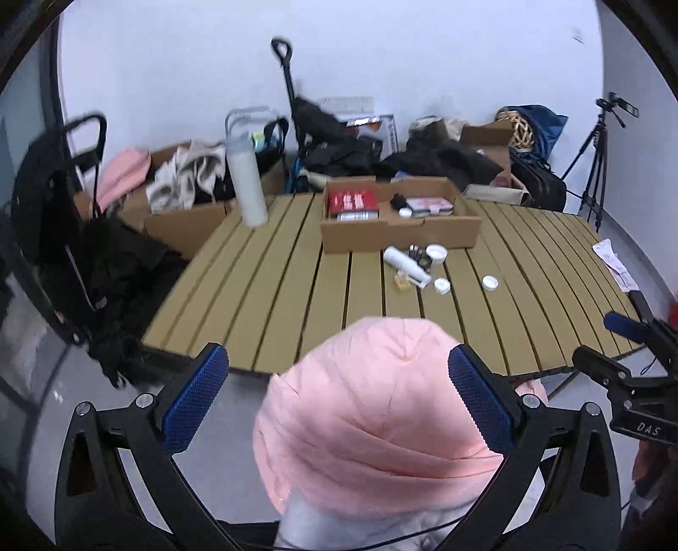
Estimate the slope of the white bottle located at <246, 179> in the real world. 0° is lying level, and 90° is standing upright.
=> 89 deg
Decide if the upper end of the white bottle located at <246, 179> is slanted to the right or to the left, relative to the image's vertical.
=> to the left
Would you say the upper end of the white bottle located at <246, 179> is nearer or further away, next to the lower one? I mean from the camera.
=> nearer
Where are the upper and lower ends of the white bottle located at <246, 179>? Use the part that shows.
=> <237, 132> and <257, 226>
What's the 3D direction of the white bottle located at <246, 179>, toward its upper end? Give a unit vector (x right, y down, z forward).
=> (-0.04, -0.74, -0.67)
